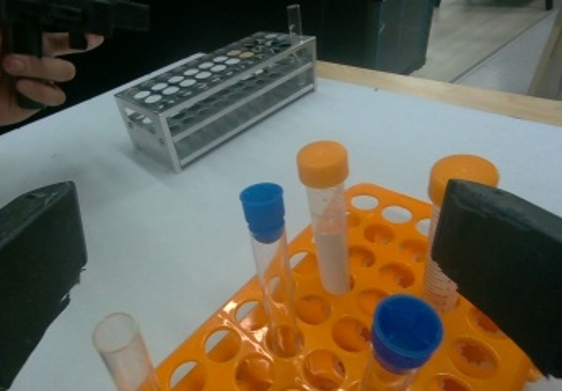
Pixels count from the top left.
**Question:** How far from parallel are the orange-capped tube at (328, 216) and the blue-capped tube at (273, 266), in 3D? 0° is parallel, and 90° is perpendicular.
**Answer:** 6°

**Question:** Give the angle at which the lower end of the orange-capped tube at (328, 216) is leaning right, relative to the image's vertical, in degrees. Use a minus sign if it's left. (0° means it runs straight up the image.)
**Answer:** 7

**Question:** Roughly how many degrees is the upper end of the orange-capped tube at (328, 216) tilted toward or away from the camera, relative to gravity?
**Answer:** away from the camera by 1°

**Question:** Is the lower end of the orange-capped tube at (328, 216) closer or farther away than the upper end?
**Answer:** farther away

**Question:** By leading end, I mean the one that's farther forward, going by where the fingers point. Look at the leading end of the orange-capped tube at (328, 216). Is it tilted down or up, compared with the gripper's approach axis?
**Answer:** down

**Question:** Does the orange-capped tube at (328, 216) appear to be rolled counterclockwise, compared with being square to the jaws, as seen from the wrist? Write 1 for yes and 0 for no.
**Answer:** 1

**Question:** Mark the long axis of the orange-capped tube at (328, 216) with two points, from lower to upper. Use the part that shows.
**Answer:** (338, 294) and (318, 141)

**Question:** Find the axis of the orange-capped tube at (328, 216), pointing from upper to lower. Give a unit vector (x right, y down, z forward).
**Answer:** x=0.17, y=0.77, z=0.61

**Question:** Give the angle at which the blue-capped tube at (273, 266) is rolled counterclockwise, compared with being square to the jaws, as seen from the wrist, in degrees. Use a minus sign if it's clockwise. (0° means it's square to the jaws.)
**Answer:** 11

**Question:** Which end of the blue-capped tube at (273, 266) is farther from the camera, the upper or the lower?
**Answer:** the lower end

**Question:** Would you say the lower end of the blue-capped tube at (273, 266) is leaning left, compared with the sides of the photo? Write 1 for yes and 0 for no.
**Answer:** 0

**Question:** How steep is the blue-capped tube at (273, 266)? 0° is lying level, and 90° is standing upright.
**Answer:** 84°

